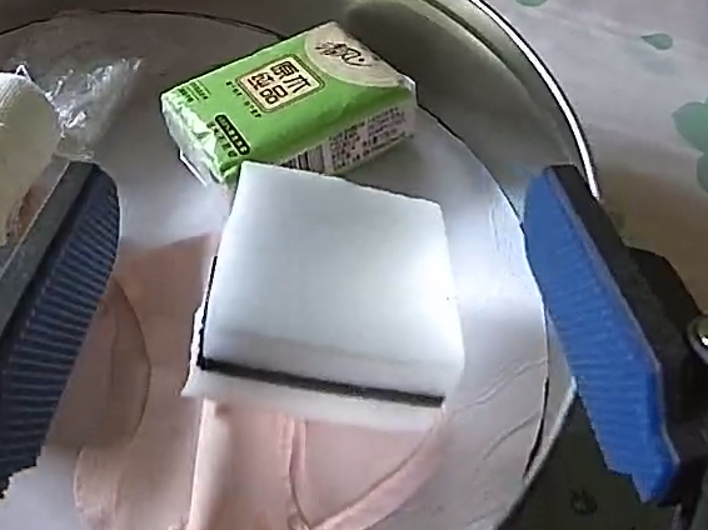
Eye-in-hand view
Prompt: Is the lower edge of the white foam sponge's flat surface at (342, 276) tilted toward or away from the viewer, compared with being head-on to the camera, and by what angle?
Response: 39° toward

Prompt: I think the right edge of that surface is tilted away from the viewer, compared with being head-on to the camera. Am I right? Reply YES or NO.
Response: YES

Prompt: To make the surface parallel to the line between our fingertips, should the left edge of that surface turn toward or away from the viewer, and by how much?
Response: turn it 13° away from the viewer

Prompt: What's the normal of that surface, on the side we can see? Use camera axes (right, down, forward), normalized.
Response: [0.26, -0.62, -0.74]

